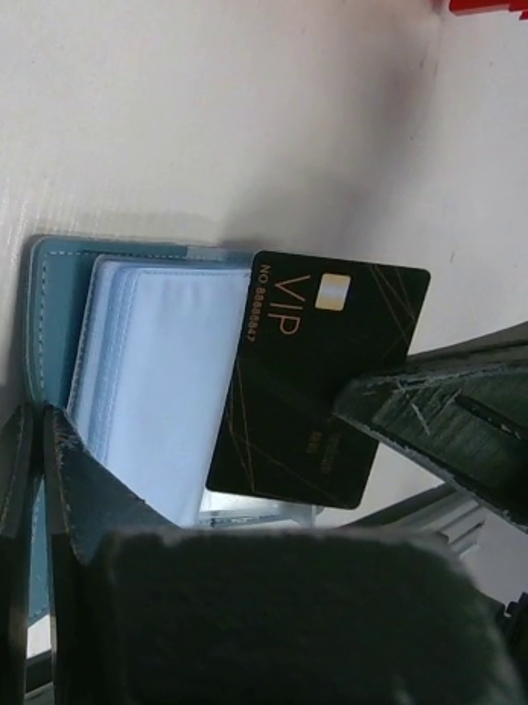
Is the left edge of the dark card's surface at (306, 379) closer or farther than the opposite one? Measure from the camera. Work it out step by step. Normal (right, down, forward): x=0.33, y=0.21, z=-0.92
Result: Closer.
